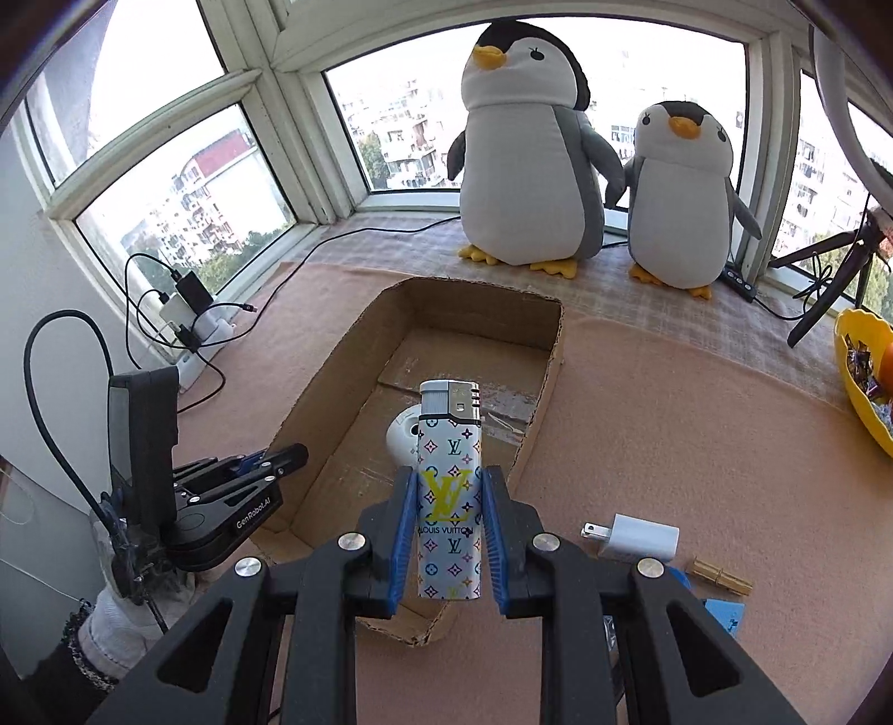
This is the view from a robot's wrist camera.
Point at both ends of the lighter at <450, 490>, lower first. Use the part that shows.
<450, 599> and <450, 380>

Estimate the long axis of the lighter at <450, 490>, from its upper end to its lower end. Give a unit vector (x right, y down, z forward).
(0.00, 0.95, -0.32)

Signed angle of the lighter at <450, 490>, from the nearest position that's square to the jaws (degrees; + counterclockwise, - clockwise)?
0

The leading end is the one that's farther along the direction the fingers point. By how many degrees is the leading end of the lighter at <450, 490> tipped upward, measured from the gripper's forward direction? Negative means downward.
61

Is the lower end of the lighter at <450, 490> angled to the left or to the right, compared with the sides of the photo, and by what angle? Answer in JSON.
{"direction": "none", "degrees": 0}

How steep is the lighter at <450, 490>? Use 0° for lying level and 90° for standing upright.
21°

